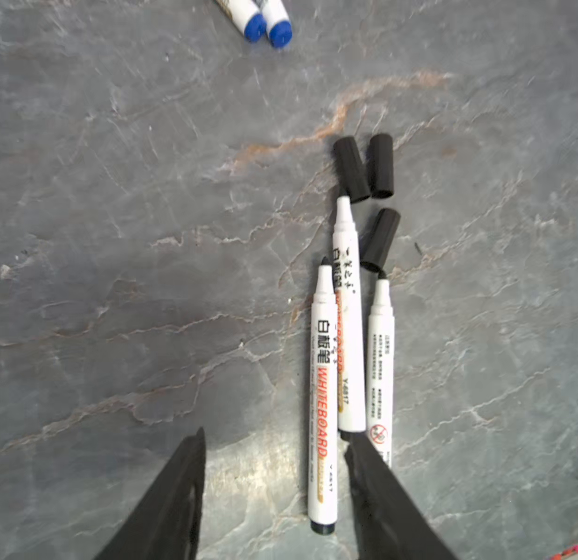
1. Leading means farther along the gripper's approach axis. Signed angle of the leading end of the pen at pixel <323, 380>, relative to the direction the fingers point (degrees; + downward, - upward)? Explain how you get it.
Ends: upper <324, 257>; lower <321, 534>
Axis, lower to upper (right, down, forward): [0.03, -0.99, 0.14]
Fingers: [-0.07, -0.46, 0.89]
Result: -55
